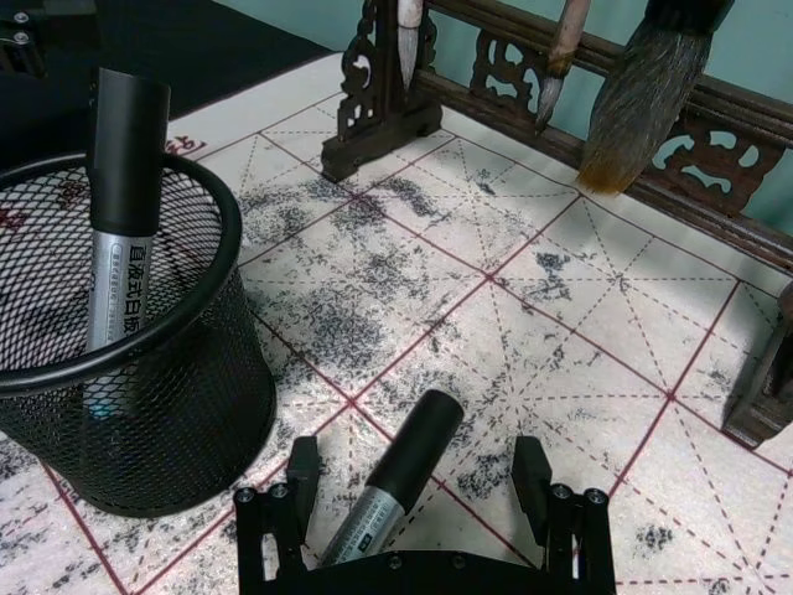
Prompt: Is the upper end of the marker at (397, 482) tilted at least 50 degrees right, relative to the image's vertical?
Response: no

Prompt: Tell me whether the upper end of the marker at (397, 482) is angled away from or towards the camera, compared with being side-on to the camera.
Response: away from the camera

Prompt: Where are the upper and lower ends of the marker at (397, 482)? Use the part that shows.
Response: (451, 397) and (337, 576)

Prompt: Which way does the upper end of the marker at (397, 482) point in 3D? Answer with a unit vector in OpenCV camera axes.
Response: [0.53, -0.62, 0.58]

